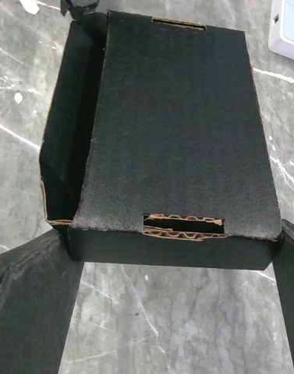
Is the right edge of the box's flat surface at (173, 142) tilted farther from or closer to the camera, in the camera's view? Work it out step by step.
Normal (right, down, forward): x=0.08, y=-0.54, z=-0.84
Result: farther from the camera
